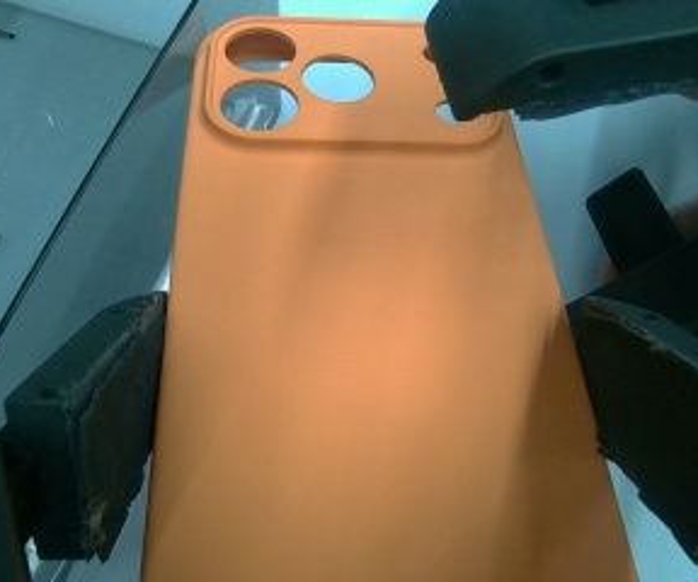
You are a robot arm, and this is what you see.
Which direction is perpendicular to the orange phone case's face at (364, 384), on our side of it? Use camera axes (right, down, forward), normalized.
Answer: [0.13, -0.36, -0.92]
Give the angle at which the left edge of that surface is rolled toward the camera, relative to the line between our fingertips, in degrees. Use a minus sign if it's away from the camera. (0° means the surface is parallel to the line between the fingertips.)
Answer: 5
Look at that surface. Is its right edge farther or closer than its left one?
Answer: farther
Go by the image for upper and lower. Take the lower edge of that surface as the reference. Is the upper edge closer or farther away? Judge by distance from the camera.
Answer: farther away
